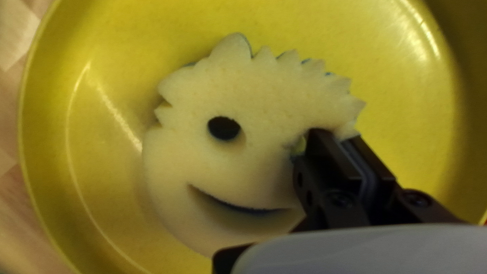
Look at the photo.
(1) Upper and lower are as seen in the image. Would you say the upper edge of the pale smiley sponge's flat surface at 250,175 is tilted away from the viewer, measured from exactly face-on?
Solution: no
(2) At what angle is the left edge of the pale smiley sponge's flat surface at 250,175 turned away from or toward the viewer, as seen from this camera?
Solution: 0 degrees
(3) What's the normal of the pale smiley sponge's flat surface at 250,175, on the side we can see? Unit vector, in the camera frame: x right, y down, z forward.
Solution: [-0.01, 0.30, -0.95]
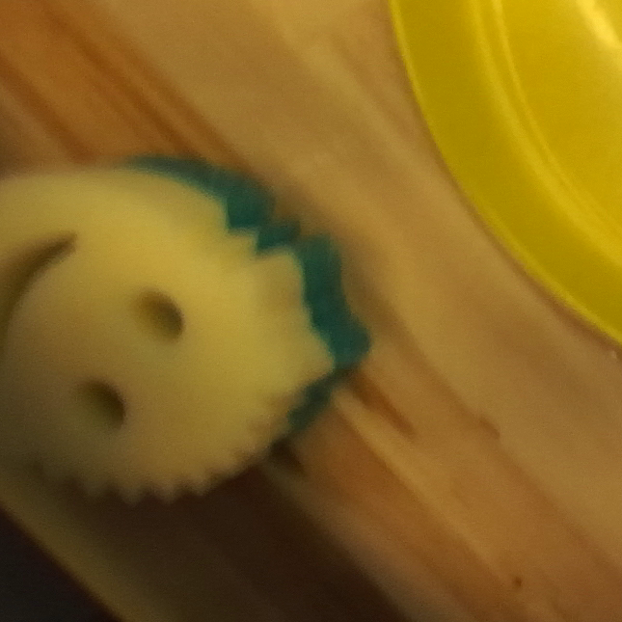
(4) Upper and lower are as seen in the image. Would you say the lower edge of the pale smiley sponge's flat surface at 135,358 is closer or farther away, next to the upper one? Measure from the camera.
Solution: farther away
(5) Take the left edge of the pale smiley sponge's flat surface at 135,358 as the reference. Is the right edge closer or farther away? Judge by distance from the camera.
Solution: closer
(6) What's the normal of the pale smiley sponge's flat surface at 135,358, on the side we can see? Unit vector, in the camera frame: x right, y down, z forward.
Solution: [-0.53, 0.26, -0.81]
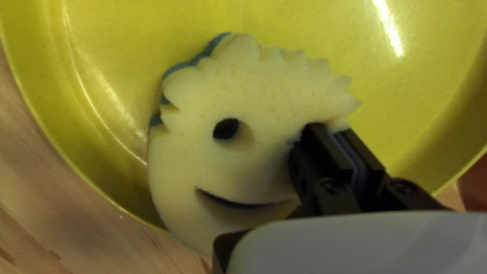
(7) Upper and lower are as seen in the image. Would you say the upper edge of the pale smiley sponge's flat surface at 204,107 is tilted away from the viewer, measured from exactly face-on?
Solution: no
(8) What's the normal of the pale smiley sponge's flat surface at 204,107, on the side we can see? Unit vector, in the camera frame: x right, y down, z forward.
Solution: [0.15, 0.36, -0.92]
